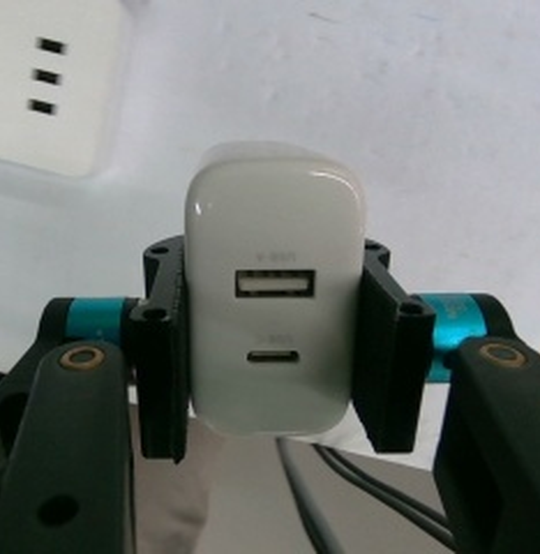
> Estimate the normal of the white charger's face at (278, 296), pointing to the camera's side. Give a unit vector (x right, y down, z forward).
x=0.11, y=0.27, z=-0.96
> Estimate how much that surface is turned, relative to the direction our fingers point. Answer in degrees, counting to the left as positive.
0
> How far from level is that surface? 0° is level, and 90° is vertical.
2°
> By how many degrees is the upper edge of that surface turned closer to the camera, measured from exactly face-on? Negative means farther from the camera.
18
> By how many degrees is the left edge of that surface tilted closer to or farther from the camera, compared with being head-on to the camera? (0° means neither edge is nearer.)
closer to the camera by 8°
